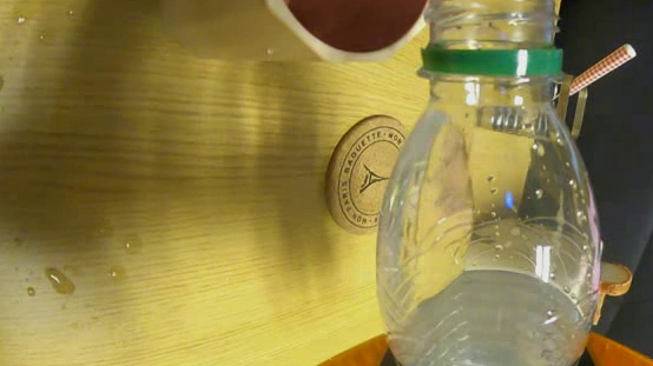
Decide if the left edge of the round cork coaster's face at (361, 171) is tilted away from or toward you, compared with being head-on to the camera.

Toward me

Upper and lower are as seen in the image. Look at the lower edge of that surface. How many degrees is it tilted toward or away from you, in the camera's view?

6° away from me

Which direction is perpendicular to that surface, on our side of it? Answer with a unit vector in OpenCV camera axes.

x=0.63, y=0.09, z=-0.77

